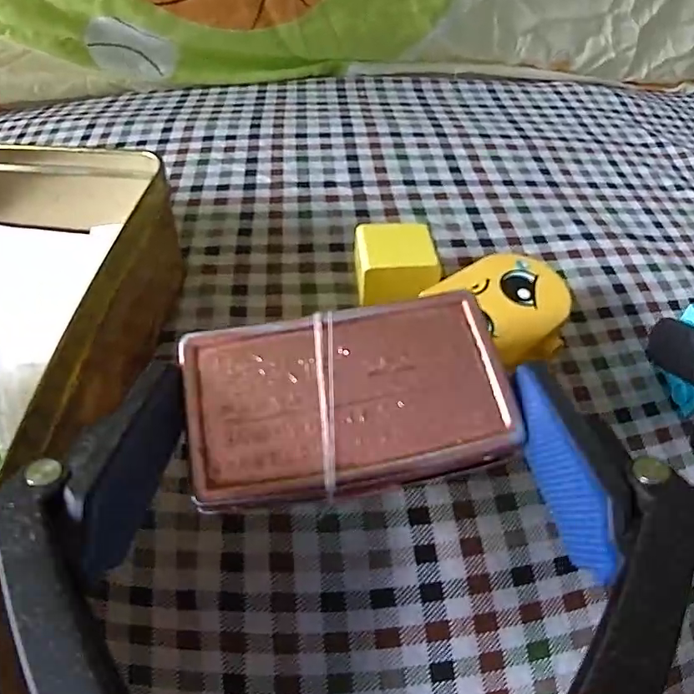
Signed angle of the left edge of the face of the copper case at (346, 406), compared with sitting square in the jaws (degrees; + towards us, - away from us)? -1
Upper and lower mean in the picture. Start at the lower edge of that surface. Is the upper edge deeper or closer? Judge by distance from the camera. Deeper.
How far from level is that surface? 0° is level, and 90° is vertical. 13 degrees.
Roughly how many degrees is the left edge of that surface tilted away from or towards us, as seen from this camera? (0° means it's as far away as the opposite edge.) 0 degrees.
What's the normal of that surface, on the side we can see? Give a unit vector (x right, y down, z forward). (-0.01, -0.41, -0.91)
